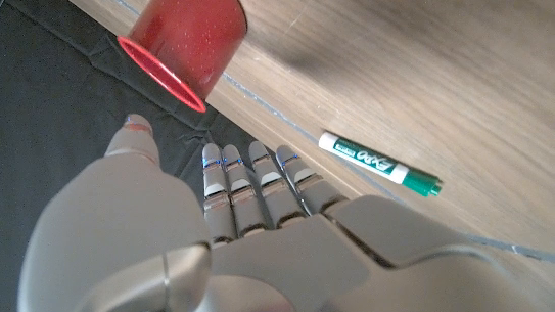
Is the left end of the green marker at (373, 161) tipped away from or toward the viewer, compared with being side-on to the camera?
away from the viewer

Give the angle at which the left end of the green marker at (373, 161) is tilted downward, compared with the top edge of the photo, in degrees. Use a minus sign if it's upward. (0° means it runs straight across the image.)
-24

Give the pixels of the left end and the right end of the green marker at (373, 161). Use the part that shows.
(320, 137) and (440, 191)

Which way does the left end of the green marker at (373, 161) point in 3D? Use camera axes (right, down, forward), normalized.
[-0.78, -0.43, 0.46]

